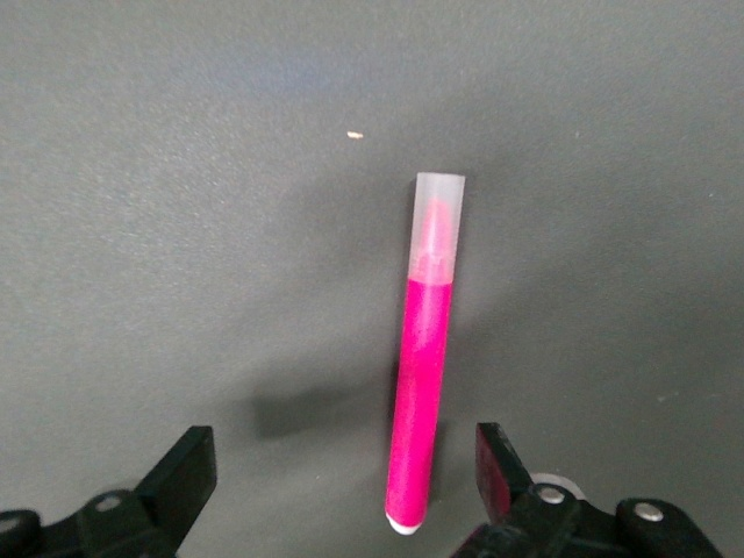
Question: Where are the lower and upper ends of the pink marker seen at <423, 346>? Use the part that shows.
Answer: <404, 534> and <441, 174>

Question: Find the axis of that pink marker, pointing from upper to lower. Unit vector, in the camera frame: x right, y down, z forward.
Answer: x=-0.08, y=0.99, z=0.13

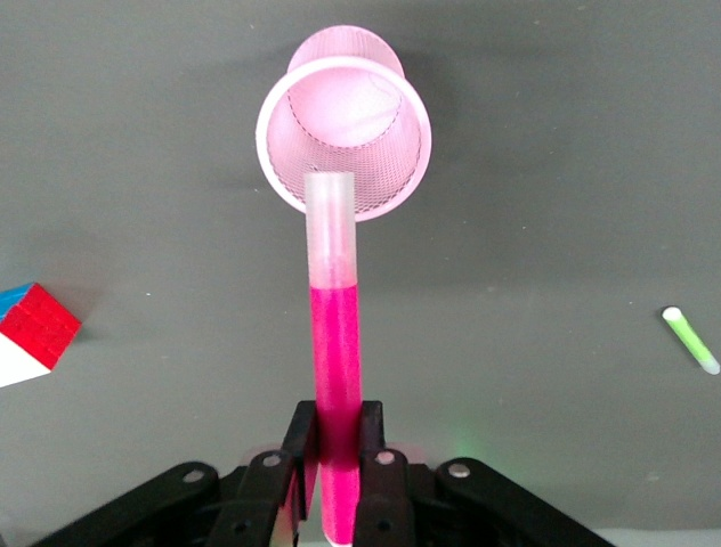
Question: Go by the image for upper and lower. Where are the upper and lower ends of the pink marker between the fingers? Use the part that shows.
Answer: <329, 173> and <342, 545>

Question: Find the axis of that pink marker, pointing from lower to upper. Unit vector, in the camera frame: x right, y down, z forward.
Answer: x=-0.02, y=-0.99, z=-0.15

